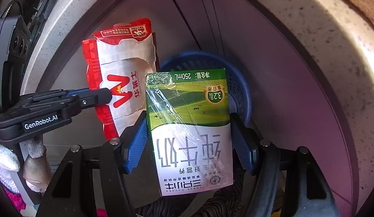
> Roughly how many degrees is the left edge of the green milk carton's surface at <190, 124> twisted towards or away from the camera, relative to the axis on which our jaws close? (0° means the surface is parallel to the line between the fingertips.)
Towards by 3 degrees
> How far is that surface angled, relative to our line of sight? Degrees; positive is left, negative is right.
-4
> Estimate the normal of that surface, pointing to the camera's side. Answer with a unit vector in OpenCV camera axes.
[0.05, 0.06, -1.00]
